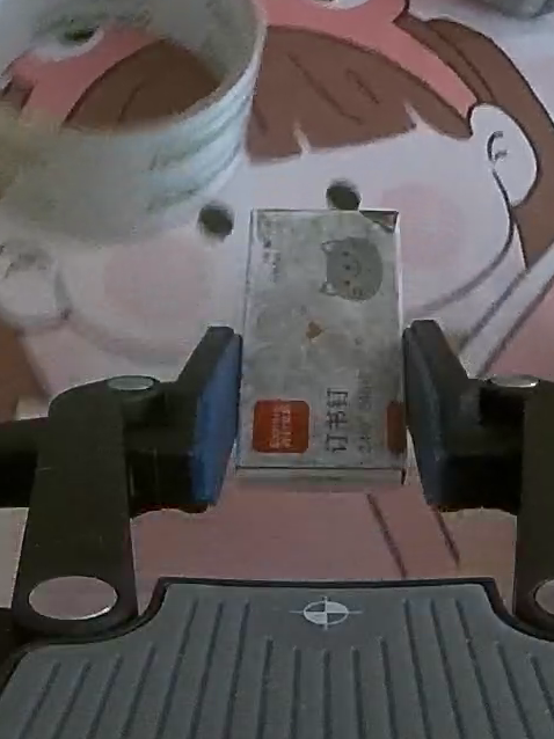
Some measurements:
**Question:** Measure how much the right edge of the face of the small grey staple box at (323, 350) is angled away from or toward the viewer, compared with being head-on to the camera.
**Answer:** away from the viewer by 4 deg

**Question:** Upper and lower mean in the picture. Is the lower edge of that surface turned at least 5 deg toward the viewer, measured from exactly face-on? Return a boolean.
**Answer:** true

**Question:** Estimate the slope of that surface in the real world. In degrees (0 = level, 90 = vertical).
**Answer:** 8 deg

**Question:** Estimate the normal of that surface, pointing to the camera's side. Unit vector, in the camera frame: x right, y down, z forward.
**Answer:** [0.02, -0.45, -0.89]

